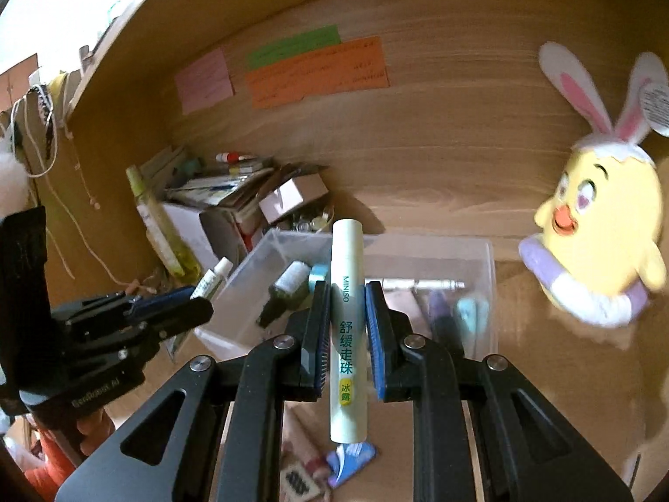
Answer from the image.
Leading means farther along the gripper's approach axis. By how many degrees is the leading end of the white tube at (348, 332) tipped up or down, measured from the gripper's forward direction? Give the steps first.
Ends: upper (349, 219); lower (346, 443)
Axis, lower to upper (right, down, forward): (0.03, -0.91, 0.40)
Fingers: (0.03, -0.35, 0.94)
Result: 46° up
